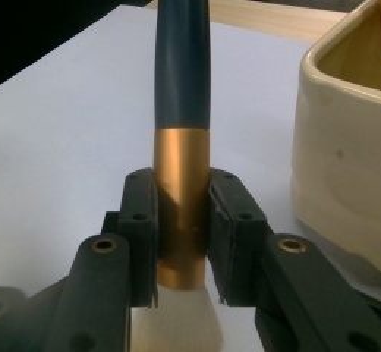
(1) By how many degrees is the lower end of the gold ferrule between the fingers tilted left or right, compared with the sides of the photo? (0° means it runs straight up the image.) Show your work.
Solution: Ends: lower x=182, y=289; upper x=183, y=129
Result: 0°.
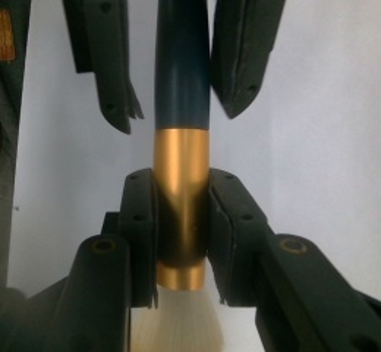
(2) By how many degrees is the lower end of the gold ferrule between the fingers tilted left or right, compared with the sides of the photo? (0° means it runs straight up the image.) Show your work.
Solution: Ends: lower x=182, y=289; upper x=181, y=129
Result: 0°.
